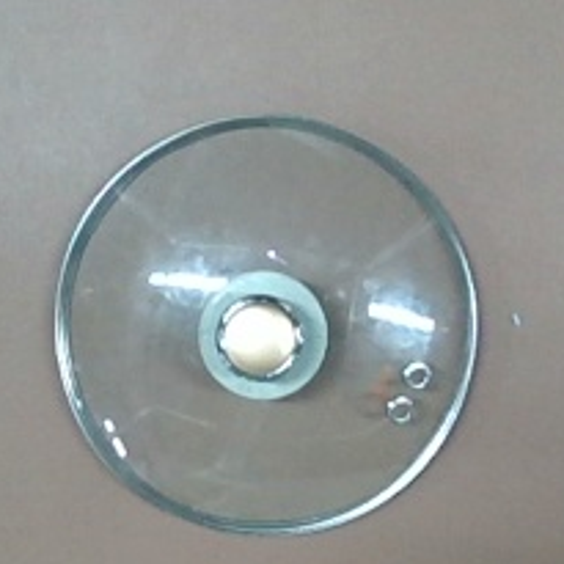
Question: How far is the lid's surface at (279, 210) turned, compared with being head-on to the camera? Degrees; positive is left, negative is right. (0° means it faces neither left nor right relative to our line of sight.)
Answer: 3

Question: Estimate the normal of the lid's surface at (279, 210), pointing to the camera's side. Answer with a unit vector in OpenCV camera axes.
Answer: [-0.05, 0.03, -1.00]

